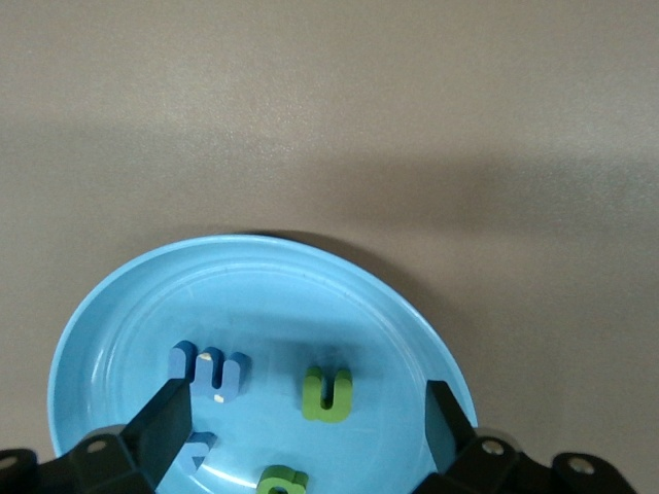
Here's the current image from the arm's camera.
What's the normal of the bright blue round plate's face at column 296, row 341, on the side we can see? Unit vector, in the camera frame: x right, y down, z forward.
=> x=-0.13, y=0.23, z=-0.97
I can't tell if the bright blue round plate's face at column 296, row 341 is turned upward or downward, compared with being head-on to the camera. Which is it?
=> down
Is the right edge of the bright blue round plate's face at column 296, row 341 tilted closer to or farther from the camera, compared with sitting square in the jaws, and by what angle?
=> 7 degrees closer
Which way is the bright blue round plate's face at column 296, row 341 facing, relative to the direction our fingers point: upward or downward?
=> down
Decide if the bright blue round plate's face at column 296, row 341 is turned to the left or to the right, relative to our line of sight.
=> left
